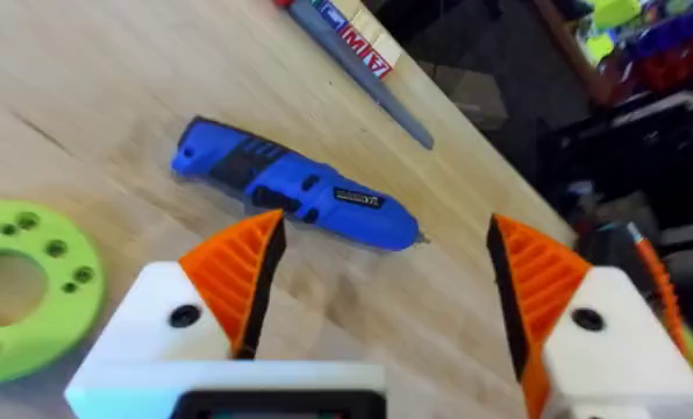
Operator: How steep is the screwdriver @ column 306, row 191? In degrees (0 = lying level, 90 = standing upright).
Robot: 3°
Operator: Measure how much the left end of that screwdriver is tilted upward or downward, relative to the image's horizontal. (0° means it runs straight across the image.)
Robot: 24° up
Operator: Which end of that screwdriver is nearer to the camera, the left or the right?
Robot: Left
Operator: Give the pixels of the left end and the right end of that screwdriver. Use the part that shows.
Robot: column 180, row 136 and column 421, row 242
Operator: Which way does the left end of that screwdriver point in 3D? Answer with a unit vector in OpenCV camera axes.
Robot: (-0.84, -0.37, -0.41)
